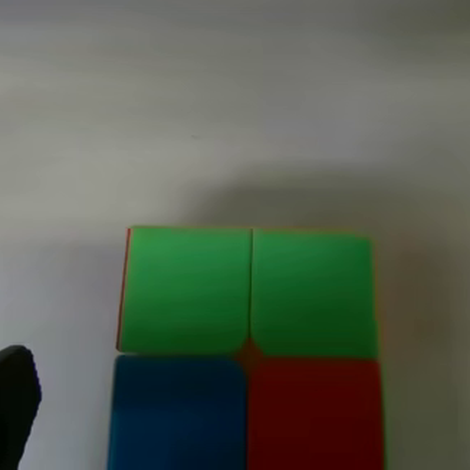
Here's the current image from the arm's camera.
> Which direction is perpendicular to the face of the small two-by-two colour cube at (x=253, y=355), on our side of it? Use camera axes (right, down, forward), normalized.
x=-0.01, y=-0.24, z=-0.97
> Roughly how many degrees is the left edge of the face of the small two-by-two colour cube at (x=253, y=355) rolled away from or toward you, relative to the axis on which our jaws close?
2° toward me
